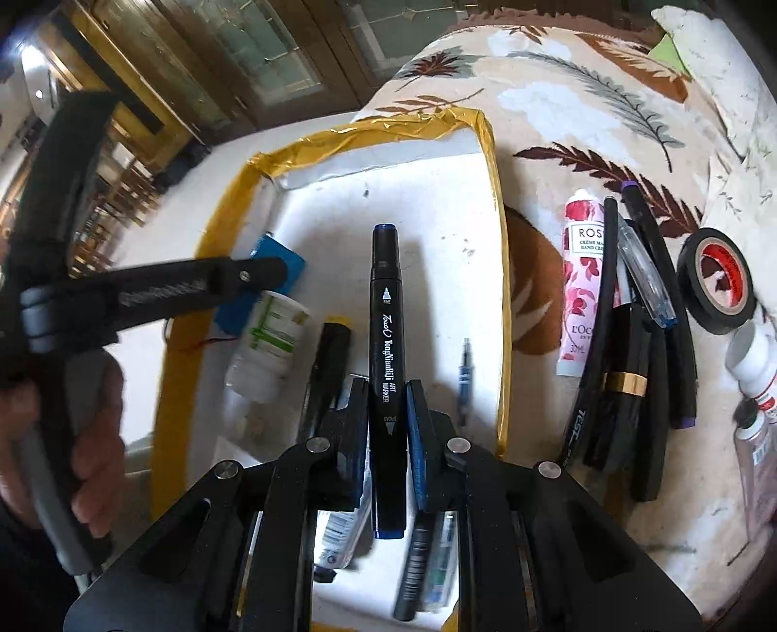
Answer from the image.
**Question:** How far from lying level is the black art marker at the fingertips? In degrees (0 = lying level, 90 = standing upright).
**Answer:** 3°

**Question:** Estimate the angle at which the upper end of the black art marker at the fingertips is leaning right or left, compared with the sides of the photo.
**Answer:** left by 1°

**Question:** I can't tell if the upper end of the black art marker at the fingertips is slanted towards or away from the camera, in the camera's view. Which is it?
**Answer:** away

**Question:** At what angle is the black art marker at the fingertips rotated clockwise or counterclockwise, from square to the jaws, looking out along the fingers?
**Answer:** counterclockwise by 1°

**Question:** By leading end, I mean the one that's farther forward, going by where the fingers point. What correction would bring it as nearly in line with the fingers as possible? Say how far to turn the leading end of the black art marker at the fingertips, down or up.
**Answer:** turn it down by 50°

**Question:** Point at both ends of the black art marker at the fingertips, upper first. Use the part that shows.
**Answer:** (386, 223) and (389, 539)

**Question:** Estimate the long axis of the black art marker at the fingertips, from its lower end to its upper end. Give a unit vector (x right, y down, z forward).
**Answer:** x=-0.01, y=-0.90, z=0.44

